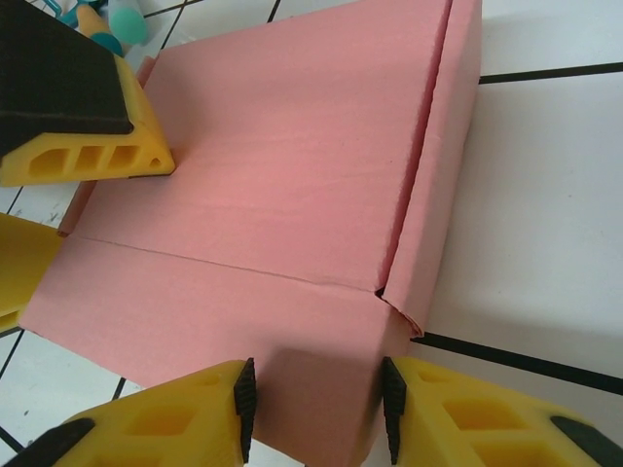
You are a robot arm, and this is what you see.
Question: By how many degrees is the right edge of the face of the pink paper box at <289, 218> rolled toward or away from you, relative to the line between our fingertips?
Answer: 25 degrees toward

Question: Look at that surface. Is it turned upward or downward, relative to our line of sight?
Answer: up

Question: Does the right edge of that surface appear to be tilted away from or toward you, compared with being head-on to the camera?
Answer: toward

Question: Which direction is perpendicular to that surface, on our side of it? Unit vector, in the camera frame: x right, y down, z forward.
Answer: [-0.45, -0.37, -0.81]

